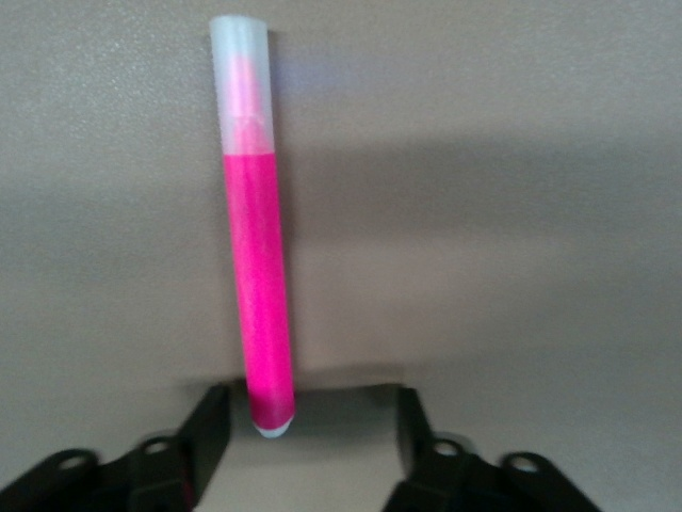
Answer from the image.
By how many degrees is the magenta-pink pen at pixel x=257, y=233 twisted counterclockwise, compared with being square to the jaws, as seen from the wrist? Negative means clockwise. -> 1
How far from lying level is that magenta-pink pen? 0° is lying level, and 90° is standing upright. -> 1°
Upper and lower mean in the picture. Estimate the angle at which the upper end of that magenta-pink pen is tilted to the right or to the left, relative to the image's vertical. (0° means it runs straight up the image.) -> 5° left
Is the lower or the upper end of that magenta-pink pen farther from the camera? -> lower
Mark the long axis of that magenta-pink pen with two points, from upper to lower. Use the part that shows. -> x=237, y=16 and x=276, y=436
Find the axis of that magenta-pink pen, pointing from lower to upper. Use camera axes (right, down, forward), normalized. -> (-0.04, -0.97, -0.26)
